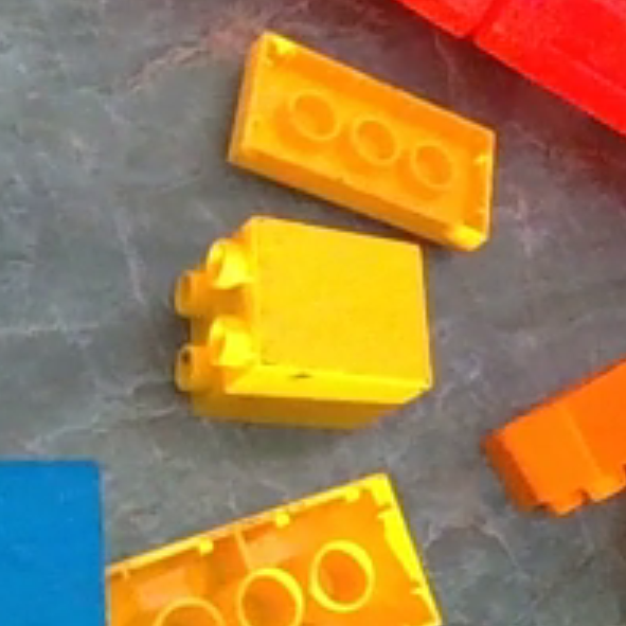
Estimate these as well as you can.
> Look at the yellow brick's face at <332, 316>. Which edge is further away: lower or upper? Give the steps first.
Normal (right, down, forward): (0.44, -0.34, -0.83)
Result: upper
